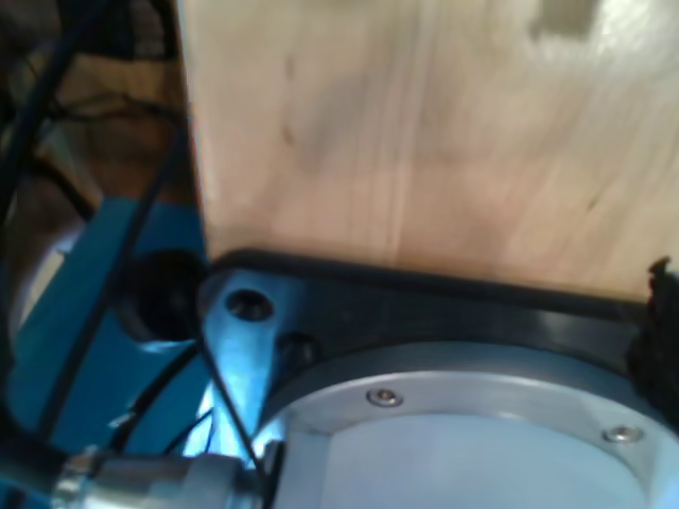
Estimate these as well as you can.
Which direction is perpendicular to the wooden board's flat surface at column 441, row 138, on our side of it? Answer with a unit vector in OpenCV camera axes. [-0.14, 0.66, -0.74]
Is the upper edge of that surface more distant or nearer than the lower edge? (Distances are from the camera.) Nearer
